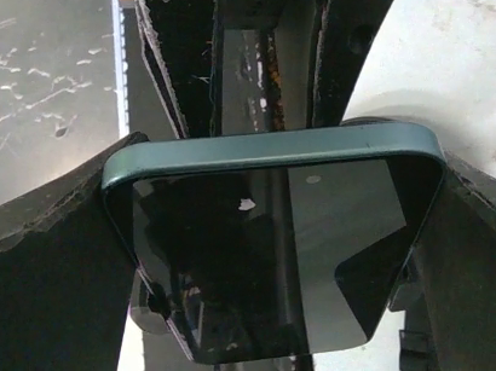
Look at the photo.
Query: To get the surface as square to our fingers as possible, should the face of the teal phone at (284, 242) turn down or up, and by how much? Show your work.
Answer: Normal (right, down, forward): x=0.04, y=0.82, z=-0.58
Fingers: x=0.03, y=-0.88, z=0.47
Result: Turn it down by 7 deg.
